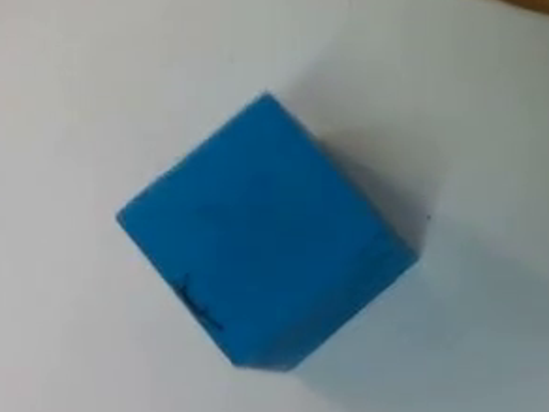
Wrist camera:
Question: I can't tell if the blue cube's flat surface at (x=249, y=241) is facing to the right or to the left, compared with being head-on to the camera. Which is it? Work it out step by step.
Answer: Normal (right, down, forward): x=-0.25, y=-0.17, z=-0.95
Result: Left.

